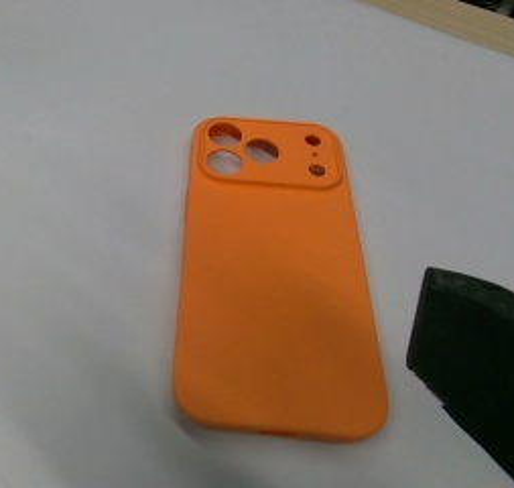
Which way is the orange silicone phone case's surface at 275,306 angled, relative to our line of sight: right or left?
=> Right.
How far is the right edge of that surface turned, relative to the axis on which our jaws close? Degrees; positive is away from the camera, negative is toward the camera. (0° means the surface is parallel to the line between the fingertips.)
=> -1
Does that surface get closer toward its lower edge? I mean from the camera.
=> Yep.
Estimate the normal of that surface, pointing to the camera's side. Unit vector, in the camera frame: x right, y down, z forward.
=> x=0.19, y=-0.54, z=-0.82
